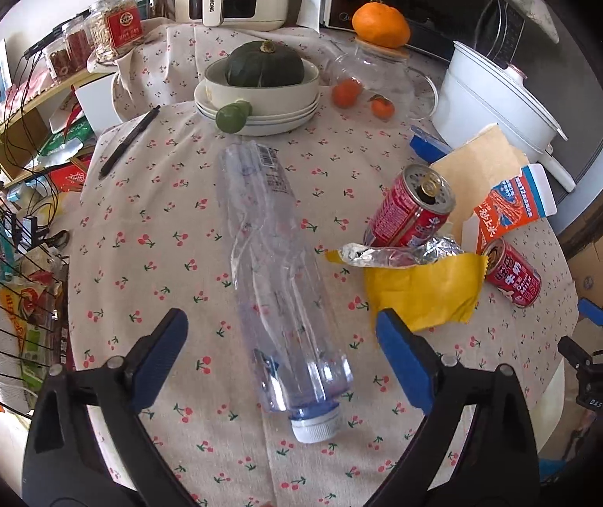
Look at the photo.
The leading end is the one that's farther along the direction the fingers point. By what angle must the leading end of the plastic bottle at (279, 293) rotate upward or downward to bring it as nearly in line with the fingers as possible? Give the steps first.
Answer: Ends: upper (244, 141); lower (317, 442)
Axis, lower to upper (right, down, forward): x=-0.26, y=-0.89, z=0.36
Fingers: x=-0.09, y=-0.30, z=0.95
Result: turn it downward by 49 degrees
